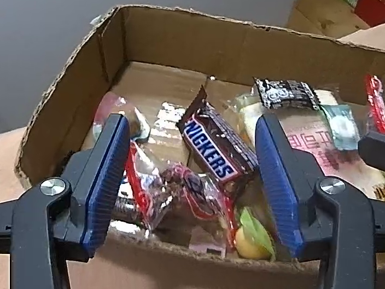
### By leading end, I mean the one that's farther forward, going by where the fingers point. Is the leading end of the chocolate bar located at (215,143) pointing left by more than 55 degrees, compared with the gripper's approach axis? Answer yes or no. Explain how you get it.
Ends: upper (184,100); lower (246,185)
Axis, lower to upper (right, down, forward): (-0.49, -0.74, 0.47)
Fingers: (-0.01, -0.56, 0.83)
Result: no

